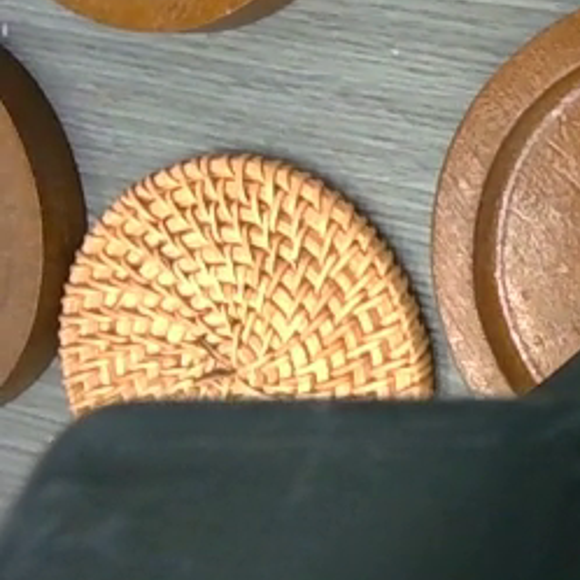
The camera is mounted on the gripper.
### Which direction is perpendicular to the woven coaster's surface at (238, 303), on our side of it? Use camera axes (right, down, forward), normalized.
(-0.62, 0.22, -0.76)

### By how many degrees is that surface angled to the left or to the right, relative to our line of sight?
42° to the left.

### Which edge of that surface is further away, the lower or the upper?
The lower edge.

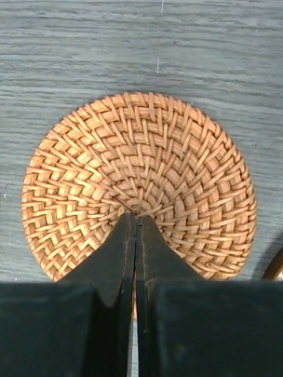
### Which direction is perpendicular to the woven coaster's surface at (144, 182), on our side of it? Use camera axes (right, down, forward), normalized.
(-0.14, 0.22, -0.97)

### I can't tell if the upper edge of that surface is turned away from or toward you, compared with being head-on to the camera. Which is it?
Toward me.

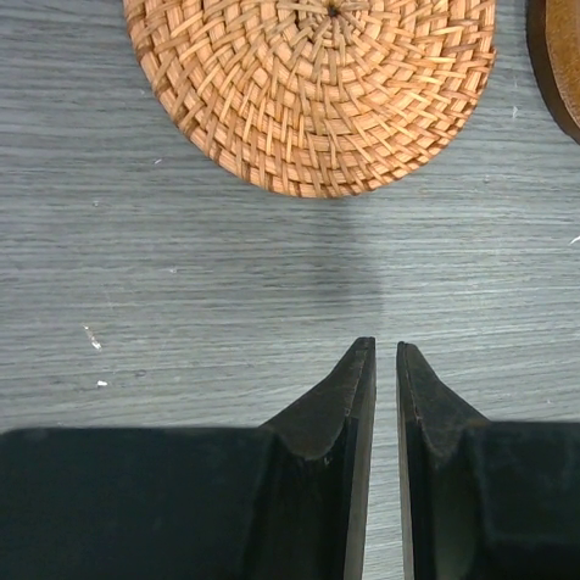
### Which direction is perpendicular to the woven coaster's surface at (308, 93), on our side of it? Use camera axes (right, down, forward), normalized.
(0.03, 0.33, -0.94)

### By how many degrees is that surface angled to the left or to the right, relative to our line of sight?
4° to the right.

